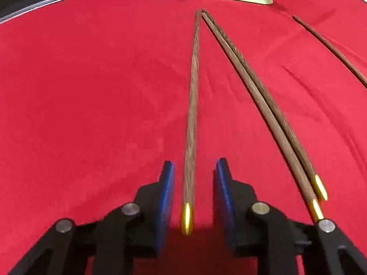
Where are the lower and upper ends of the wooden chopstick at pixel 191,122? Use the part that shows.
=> 186,234 and 197,11
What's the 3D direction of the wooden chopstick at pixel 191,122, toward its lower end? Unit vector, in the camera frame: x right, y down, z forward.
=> [-0.06, 0.85, -0.52]
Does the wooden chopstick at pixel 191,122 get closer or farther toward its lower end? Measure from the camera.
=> closer
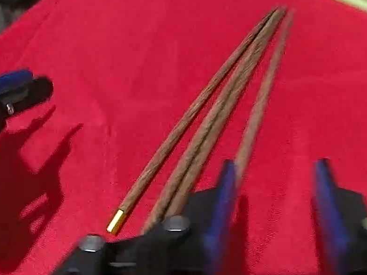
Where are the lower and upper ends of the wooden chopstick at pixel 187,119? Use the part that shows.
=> 109,233 and 273,9
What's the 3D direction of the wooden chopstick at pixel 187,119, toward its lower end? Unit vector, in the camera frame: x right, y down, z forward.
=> [-0.54, 0.75, -0.38]
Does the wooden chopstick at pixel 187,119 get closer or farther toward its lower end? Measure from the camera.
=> closer
